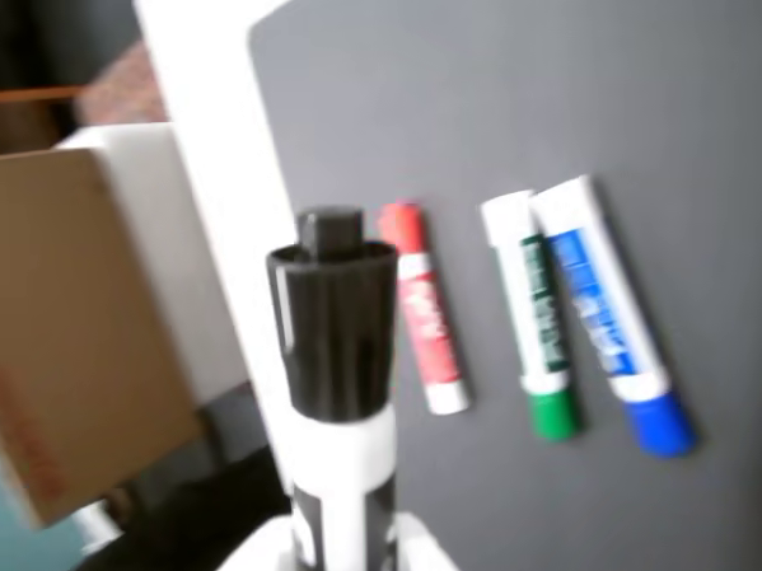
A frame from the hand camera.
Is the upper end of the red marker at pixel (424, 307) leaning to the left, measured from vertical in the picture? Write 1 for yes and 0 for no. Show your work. Ends: upper (400, 201); lower (448, 414)
Result: 1
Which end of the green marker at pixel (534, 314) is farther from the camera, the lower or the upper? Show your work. Ends: upper (508, 194); lower (560, 439)
Axis, lower to upper (right, down, forward): x=-0.27, y=-0.94, z=-0.18
Result: lower
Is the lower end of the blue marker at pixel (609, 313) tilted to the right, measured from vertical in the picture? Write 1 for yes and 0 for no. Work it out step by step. Ends: lower (670, 456); upper (554, 186)
Result: 1
